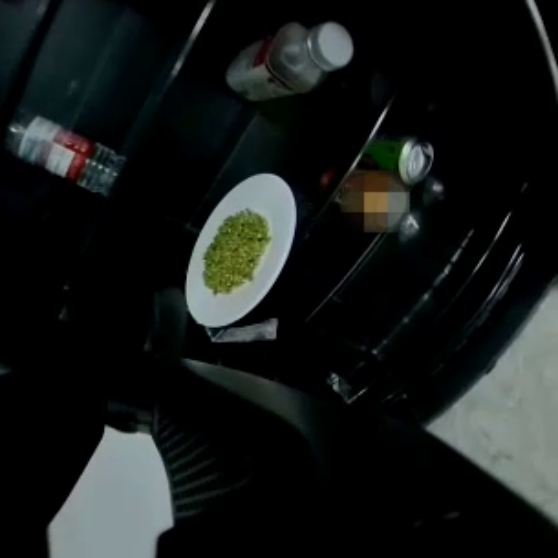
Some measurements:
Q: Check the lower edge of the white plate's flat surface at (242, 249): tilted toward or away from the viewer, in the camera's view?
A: Toward.
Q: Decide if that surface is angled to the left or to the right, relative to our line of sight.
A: Left.
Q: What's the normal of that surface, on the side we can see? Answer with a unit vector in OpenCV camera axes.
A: [-0.65, -0.33, -0.68]
